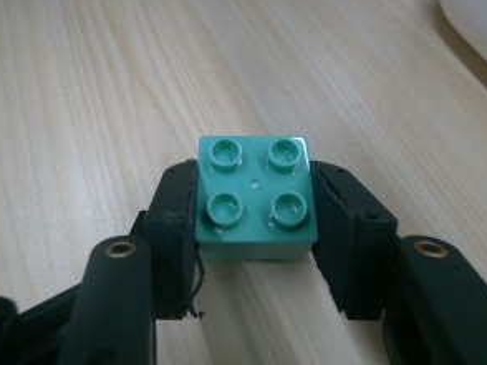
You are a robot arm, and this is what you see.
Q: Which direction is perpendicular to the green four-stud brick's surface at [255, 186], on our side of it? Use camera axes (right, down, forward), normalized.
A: x=0.03, y=-0.48, z=-0.88
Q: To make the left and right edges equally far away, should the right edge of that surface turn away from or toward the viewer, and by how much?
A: turn it toward the viewer by 4°
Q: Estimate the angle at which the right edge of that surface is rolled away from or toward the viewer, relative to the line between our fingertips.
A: toward by 2°
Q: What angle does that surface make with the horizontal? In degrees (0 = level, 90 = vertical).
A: 4°
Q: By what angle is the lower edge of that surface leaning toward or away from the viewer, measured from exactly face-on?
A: toward by 28°
